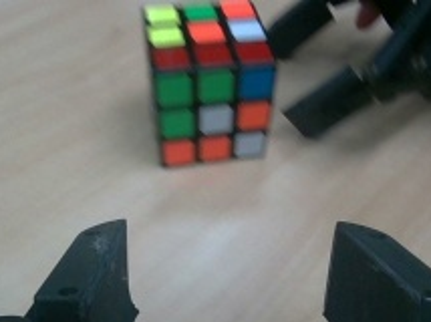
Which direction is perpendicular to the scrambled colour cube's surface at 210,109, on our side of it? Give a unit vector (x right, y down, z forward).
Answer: x=0.19, y=0.67, z=-0.72
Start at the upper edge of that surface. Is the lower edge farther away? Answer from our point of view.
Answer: yep
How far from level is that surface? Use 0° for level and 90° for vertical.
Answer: 88°
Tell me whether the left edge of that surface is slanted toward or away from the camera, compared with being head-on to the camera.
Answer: toward
